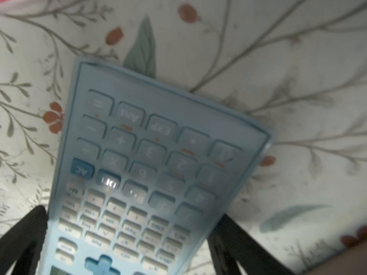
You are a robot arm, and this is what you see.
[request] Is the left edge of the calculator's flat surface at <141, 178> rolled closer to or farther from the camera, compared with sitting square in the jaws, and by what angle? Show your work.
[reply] Normal (right, down, forward): (0.15, 0.39, -0.91)
Line between the fingertips: (0.95, -0.02, 0.31)
Result: 9 degrees farther from the camera.
